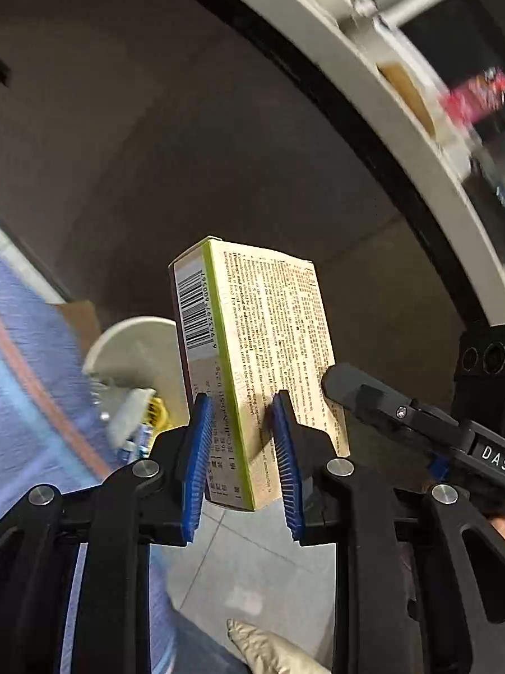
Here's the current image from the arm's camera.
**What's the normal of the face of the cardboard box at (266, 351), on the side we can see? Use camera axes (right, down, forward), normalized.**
(0.66, -0.20, -0.72)

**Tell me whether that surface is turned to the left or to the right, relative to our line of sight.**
To the right

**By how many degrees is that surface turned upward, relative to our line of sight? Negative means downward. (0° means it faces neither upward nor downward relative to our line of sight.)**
14

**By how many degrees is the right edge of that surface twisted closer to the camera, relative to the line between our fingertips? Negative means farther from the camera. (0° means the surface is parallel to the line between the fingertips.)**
-39

